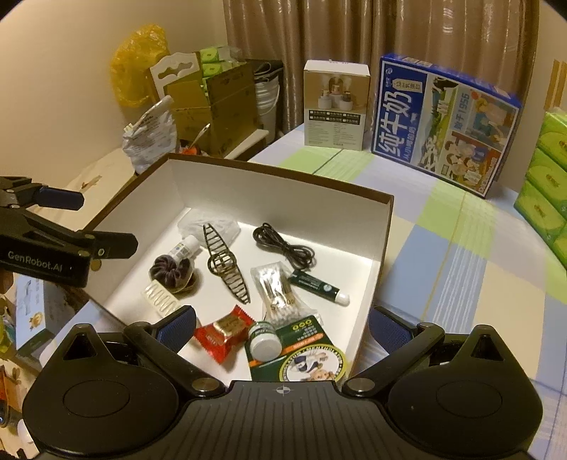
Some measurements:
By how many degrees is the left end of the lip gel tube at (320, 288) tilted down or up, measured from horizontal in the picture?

27° up

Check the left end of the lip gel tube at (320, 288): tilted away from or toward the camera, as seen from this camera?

away

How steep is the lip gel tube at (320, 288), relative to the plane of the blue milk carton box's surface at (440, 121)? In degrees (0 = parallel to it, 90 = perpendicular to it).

1°

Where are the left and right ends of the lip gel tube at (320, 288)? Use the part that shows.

(290, 273) and (349, 302)

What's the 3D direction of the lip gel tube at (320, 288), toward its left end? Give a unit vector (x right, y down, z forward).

[-0.81, -0.35, 0.47]

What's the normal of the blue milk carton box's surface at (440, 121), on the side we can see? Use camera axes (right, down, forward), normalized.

[-0.56, 0.64, -0.53]

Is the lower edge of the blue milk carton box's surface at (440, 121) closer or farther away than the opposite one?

farther away

